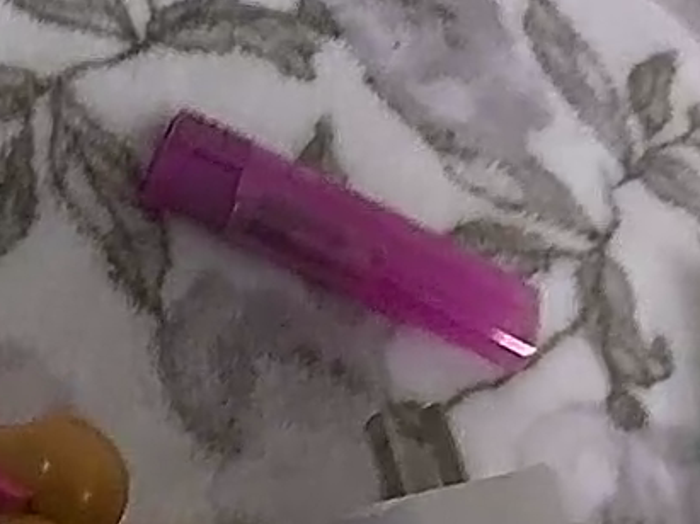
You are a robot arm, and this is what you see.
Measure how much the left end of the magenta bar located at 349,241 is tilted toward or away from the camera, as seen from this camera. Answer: toward the camera by 20 degrees
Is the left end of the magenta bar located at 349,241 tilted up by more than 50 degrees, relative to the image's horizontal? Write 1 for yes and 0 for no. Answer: 0
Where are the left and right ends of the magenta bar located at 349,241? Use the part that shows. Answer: 155,149 and 539,340
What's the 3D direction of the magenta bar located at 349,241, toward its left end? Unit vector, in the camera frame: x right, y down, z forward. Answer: x=-0.85, y=-0.41, z=-0.33
